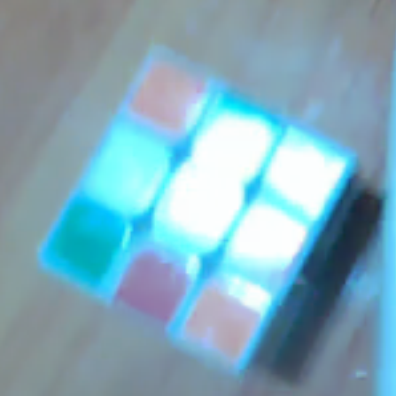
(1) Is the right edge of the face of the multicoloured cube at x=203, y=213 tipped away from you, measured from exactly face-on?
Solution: No
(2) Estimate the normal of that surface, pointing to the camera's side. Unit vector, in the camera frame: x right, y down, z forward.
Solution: x=-0.16, y=-0.06, z=-0.98
